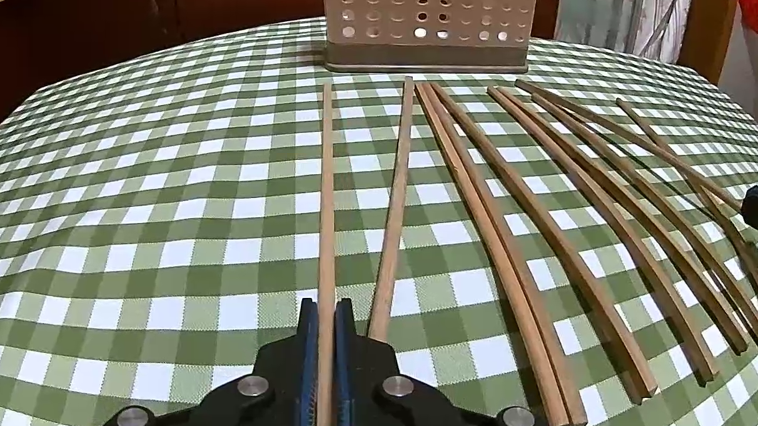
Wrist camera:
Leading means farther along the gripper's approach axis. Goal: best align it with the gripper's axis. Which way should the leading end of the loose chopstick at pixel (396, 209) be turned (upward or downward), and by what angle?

turn it downward by 28 degrees

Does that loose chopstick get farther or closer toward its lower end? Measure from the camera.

closer

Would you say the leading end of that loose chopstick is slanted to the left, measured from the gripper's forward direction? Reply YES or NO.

NO

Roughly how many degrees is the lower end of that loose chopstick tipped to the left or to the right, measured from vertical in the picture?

to the left by 7 degrees

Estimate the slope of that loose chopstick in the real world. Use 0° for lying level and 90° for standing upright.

0 degrees

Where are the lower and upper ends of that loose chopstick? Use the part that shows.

(376, 340) and (409, 78)

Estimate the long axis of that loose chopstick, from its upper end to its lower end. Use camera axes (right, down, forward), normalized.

(-0.12, 0.66, -0.75)

